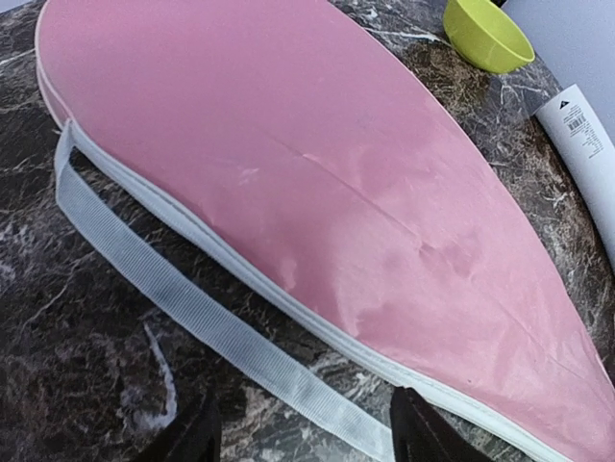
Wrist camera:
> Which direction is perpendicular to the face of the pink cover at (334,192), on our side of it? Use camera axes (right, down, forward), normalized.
[0.29, -0.32, -0.90]
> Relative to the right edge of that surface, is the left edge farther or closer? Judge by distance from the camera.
closer
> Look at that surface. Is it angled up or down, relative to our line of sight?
up
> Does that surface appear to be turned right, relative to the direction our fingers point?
yep
